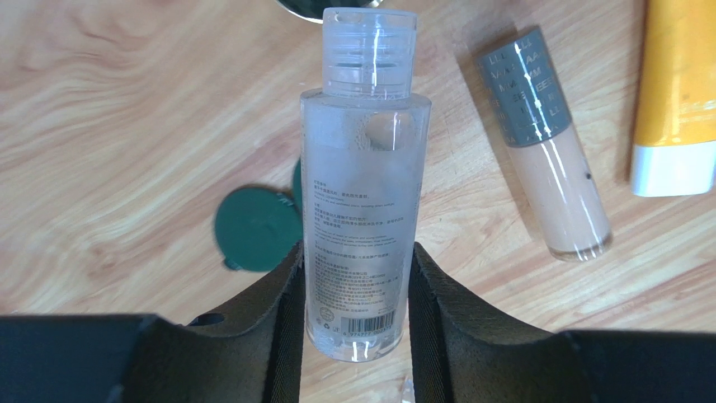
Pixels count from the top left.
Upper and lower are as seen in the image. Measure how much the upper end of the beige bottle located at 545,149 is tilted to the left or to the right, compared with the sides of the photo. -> 20° to the left
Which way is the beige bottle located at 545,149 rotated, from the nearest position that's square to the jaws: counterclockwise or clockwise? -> counterclockwise
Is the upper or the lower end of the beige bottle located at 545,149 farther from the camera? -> the lower end
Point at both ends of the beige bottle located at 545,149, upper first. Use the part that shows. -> 505,39 and 586,260
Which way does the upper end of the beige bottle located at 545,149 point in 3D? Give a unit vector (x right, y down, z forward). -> [-0.48, -0.82, -0.30]
